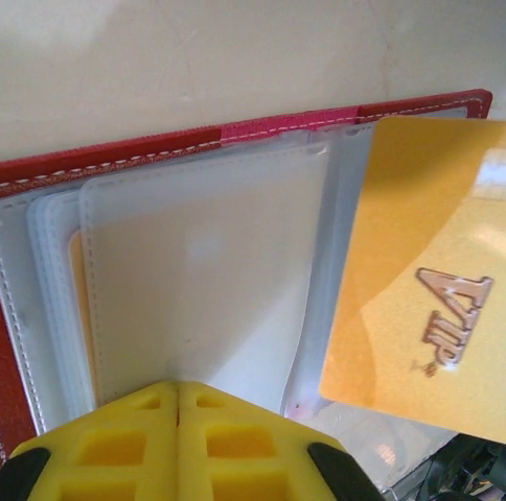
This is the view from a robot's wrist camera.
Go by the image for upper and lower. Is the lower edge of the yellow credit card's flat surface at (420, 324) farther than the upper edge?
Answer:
yep
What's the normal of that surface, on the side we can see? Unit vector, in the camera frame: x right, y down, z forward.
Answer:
[-0.26, 0.37, -0.89]
